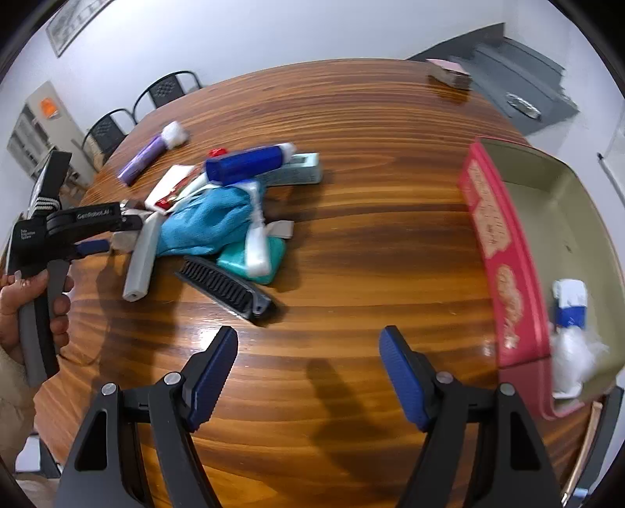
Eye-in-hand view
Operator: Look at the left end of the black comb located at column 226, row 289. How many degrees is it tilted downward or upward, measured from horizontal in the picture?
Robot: 32° up
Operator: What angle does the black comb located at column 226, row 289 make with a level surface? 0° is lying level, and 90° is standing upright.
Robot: 0°
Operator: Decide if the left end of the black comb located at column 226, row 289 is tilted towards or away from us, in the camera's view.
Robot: away
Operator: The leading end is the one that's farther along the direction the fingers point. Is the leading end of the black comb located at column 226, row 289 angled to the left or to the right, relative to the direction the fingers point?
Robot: left
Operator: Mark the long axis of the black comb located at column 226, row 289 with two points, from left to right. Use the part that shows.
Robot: column 182, row 260 and column 271, row 316
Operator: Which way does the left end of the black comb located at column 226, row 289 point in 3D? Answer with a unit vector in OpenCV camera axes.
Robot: x=-0.86, y=-0.36, z=0.35
